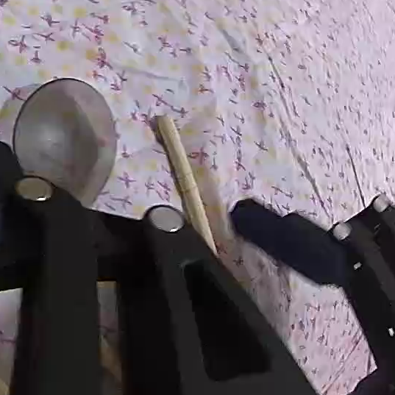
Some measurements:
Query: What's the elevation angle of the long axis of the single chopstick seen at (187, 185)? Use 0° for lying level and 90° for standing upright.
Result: 2°.
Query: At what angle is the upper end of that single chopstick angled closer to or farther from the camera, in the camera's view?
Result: 6° closer.
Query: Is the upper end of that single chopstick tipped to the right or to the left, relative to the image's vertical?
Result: Left.
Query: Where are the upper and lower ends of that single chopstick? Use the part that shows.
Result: (159, 115) and (210, 255)
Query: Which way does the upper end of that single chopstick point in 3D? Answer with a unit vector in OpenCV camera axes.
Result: x=-0.40, y=-0.90, z=-0.13
